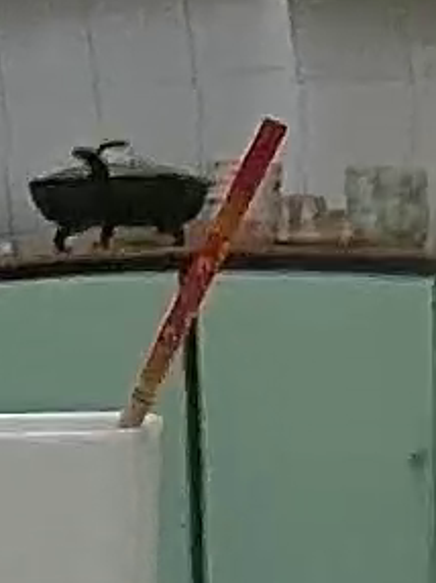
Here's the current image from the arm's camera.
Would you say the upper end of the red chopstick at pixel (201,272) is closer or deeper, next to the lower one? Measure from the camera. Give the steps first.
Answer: Ends: upper (277,119); lower (127,428)
Axis, lower to upper (right, down, forward): [0.42, -0.87, -0.26]
Result: Closer
